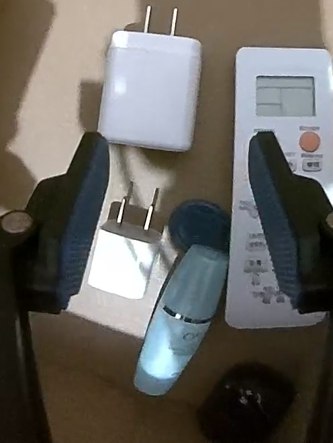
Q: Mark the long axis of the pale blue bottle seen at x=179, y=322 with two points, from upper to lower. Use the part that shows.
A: x=211, y=247 and x=145, y=393
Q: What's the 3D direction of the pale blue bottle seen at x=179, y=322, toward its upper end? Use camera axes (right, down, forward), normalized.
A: x=0.35, y=-0.92, z=-0.20
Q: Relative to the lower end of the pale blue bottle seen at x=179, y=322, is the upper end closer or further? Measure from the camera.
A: Closer.
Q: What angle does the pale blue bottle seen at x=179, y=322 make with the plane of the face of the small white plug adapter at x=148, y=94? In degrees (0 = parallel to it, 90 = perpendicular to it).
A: 4 degrees.
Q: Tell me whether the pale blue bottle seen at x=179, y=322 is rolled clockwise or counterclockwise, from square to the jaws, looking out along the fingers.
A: Clockwise.
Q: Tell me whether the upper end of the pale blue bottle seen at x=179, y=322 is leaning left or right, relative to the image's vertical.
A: Right.
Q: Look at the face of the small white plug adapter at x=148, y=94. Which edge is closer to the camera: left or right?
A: Right.
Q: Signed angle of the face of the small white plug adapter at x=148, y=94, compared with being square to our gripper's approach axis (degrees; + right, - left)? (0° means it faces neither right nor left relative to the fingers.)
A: -7
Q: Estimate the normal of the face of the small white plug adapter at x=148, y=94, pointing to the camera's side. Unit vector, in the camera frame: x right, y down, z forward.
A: x=-0.14, y=0.22, z=-0.96
